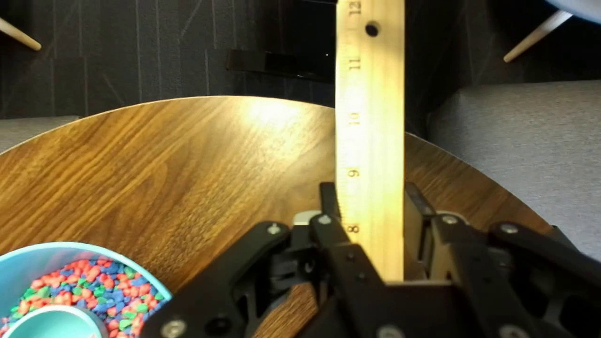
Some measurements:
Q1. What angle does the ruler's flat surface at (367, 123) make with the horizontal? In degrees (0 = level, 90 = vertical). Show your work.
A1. Normal (right, down, forward): (0.01, 0.00, -1.00)
Up: (-0.01, -0.07, -1.00)
Result: 4 deg

